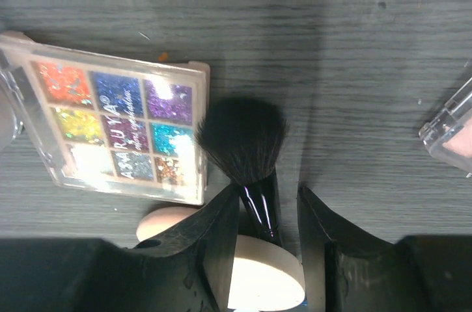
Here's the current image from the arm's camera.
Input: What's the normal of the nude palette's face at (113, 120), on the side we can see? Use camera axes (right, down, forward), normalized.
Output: x=-0.12, y=0.67, z=-0.74
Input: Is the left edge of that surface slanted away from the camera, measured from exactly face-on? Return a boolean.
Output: True
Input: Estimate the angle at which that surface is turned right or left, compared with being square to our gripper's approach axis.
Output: 2° left
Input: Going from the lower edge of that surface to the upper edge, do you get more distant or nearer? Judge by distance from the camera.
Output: Nearer
